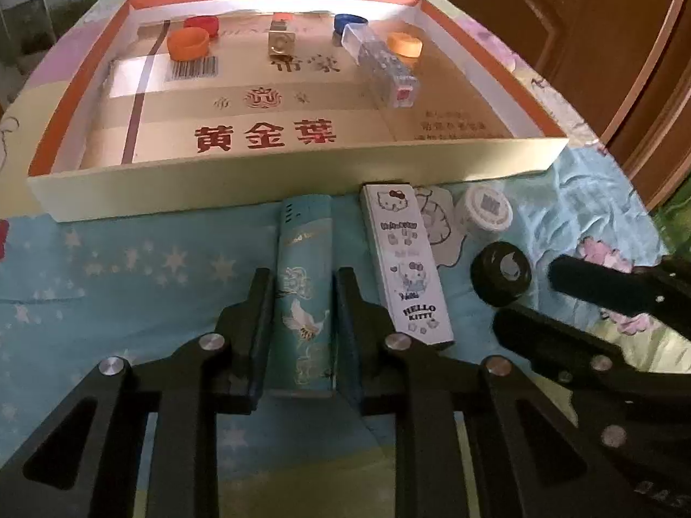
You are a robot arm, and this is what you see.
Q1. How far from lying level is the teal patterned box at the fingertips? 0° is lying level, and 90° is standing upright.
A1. 6 deg

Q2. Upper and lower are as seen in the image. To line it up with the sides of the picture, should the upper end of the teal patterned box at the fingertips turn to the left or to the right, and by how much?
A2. turn it left by 3 deg

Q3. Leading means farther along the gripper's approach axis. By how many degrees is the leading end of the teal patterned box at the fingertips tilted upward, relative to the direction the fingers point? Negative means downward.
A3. 42

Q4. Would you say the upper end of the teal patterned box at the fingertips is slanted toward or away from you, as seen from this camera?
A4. away

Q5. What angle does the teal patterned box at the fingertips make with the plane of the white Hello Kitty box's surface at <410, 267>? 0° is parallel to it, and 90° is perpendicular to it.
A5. 7 deg

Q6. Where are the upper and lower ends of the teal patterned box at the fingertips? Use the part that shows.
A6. <309, 194> and <299, 398>

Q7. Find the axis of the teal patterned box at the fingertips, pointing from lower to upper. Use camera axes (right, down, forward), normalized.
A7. (-0.01, -0.93, 0.36)

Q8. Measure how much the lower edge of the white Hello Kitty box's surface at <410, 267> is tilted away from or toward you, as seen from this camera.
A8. toward by 28 deg

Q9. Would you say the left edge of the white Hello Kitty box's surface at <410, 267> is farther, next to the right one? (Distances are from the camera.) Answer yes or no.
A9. no

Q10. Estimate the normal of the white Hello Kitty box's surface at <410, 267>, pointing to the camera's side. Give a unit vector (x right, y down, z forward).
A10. (0.18, -0.46, -0.87)

